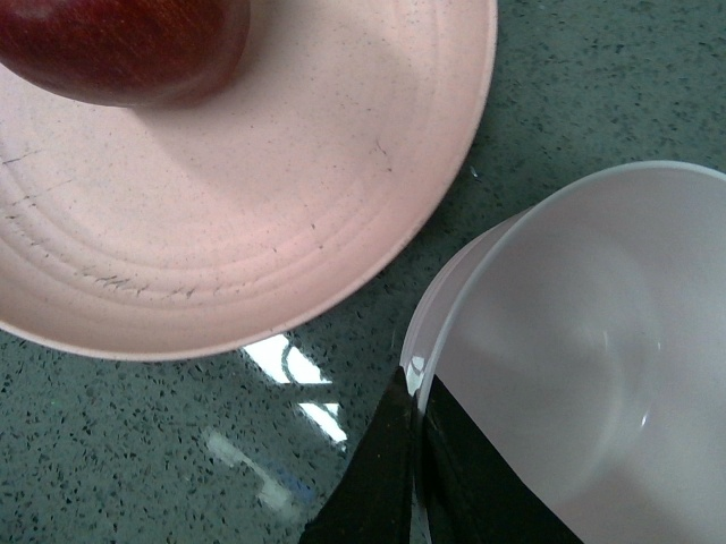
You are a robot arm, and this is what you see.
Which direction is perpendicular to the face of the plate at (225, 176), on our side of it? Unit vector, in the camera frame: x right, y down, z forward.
[-0.04, -0.12, -0.99]
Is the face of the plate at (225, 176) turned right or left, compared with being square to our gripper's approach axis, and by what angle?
3 deg left
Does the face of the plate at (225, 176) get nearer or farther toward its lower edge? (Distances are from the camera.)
Nearer
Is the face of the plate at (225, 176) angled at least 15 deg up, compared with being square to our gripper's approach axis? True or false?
True
